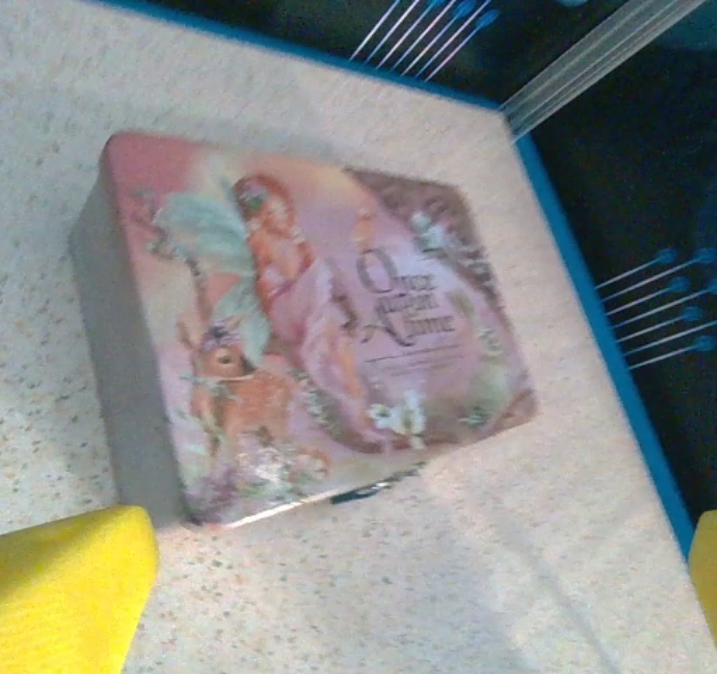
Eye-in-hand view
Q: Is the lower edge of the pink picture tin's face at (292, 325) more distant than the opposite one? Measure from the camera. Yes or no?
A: No.
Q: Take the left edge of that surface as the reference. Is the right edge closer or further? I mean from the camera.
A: Further.
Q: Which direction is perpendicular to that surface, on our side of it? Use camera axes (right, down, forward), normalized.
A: x=0.58, y=-0.34, z=-0.74
